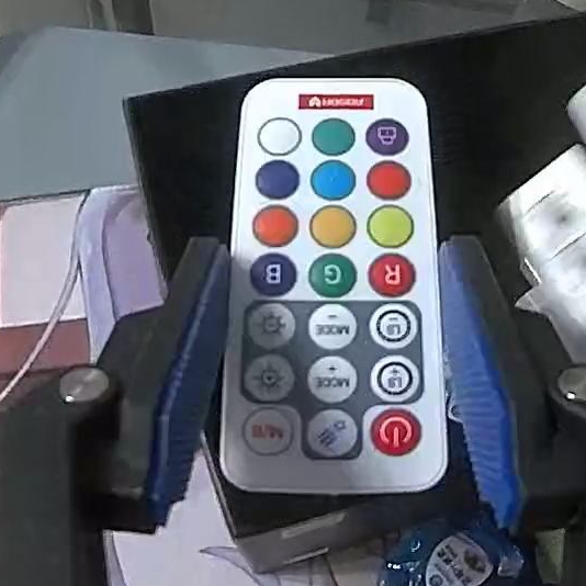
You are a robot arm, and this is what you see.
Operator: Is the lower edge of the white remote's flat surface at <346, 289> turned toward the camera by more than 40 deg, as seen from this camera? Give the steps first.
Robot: Normal (right, down, forward): (-0.07, -0.27, -0.96)
Result: nope
